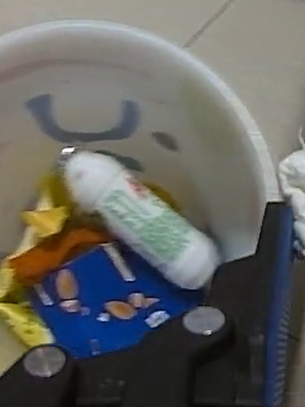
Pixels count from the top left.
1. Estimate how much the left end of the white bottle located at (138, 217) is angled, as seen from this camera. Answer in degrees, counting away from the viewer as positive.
-3
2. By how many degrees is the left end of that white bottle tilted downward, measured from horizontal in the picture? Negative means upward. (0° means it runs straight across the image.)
-40
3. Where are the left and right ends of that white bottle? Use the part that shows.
(66, 154) and (213, 275)
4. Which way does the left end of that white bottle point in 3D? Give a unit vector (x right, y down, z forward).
(-0.78, -0.63, -0.05)
